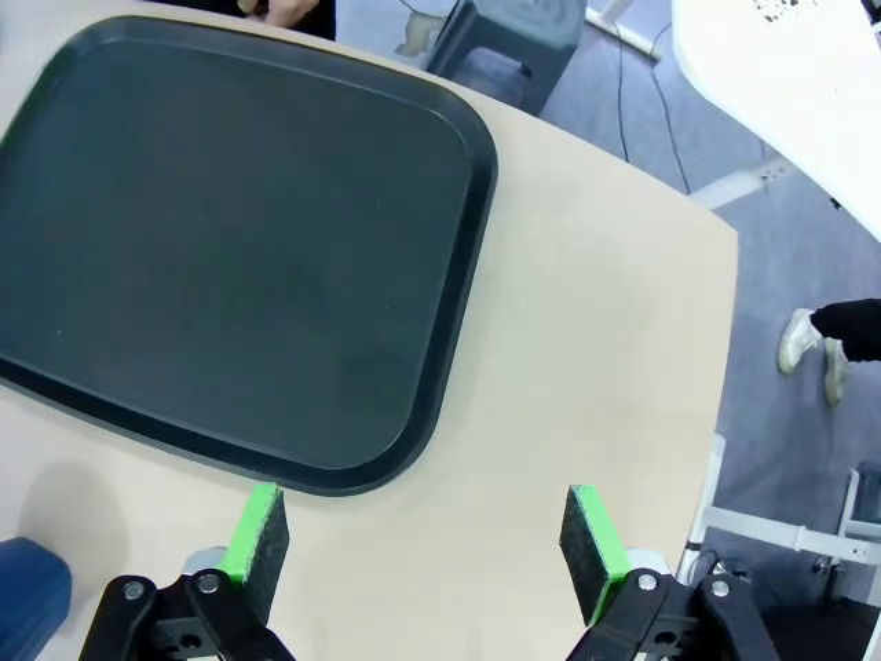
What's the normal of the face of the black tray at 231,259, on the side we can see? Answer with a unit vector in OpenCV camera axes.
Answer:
[0.24, -0.11, -0.96]
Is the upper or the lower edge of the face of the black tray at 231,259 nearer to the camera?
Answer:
Lower
